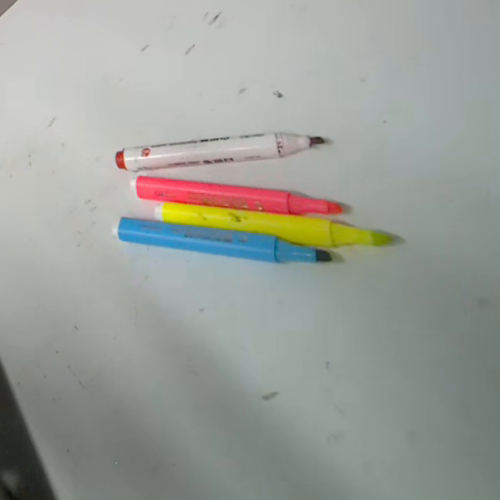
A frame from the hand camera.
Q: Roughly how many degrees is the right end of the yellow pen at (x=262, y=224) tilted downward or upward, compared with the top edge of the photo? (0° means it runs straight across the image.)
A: 8° down
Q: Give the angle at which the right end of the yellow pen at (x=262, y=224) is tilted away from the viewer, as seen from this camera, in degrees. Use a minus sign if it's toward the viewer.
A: -9
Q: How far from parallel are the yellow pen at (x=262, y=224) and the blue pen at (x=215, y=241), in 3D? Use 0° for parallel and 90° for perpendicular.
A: 3°
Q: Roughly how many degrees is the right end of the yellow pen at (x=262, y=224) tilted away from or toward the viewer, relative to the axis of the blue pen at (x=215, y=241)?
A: 2° away
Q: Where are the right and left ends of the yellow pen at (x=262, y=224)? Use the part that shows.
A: (x=390, y=241) and (x=157, y=209)
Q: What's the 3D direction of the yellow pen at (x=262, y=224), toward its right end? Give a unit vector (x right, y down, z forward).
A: x=0.98, y=0.09, z=-0.16
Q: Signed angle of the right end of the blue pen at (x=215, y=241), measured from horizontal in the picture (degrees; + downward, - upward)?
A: 7
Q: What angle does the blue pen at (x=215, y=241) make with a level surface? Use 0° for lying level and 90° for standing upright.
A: 0°
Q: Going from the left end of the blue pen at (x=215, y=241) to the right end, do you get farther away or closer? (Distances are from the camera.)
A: Closer
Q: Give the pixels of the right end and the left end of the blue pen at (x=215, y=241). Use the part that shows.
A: (x=331, y=257) and (x=116, y=228)
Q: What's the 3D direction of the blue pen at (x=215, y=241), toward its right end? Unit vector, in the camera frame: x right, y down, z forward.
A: x=0.98, y=0.06, z=-0.20
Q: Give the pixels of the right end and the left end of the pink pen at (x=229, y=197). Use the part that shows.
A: (x=342, y=209) and (x=134, y=186)
